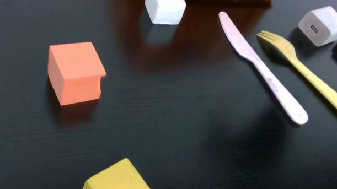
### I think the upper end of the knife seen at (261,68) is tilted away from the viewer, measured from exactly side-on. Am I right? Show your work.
Ends: upper (217,14); lower (305,122)
Axis, lower to upper (right, down, forward): (-0.50, -0.75, 0.43)
Result: yes

